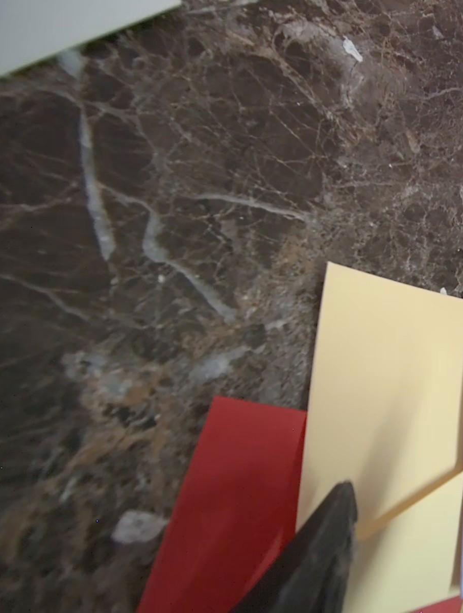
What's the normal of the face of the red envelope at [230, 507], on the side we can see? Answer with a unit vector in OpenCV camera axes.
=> [0.01, -0.25, -0.97]
